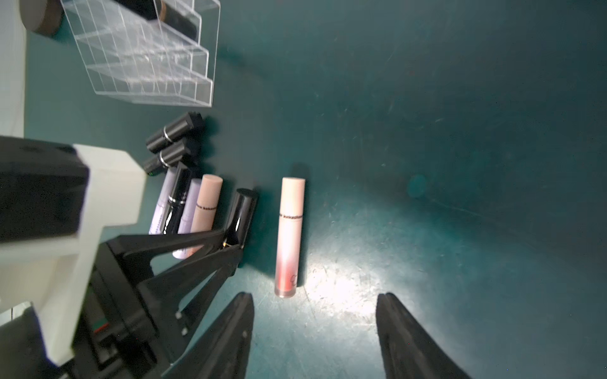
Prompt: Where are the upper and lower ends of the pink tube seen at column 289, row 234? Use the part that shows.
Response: column 293, row 177 and column 285, row 297

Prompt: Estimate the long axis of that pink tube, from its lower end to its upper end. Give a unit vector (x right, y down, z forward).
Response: x=0.07, y=-1.00, z=-0.06

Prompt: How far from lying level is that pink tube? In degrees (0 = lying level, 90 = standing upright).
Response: 1 deg

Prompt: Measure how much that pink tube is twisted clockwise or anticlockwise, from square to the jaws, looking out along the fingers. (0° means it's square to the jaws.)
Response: 4 deg clockwise

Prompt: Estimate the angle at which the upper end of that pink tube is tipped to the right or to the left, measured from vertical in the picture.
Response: 4 deg right

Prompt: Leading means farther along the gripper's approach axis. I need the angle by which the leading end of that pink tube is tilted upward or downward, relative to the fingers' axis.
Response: 66 deg up

